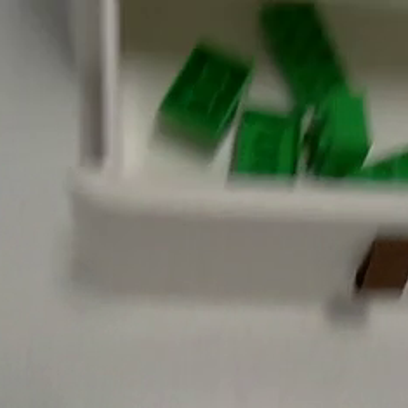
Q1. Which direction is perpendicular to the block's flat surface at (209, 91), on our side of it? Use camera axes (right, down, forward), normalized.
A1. [0.09, -0.38, -0.92]

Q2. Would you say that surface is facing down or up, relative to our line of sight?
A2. up

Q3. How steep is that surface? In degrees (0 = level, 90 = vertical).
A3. 13 degrees

